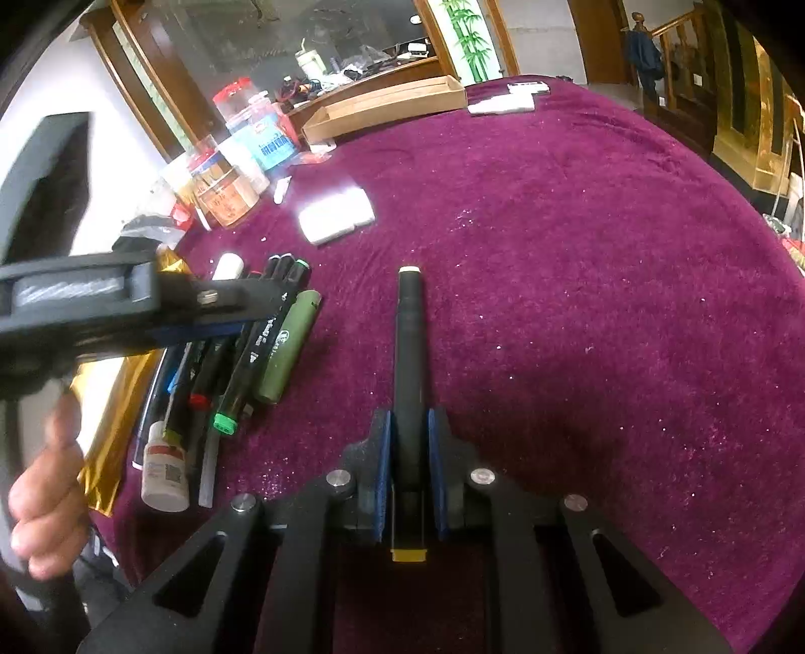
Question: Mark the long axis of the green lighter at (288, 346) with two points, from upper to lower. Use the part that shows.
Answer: (313, 290) and (265, 403)

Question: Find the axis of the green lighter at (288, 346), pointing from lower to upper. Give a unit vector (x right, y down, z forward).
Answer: (0.19, -0.80, 0.57)

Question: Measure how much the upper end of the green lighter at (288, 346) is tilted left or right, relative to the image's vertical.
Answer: 23° right

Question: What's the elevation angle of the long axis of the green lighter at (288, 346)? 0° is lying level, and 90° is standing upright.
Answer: 0°

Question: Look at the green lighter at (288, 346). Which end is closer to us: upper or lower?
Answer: lower

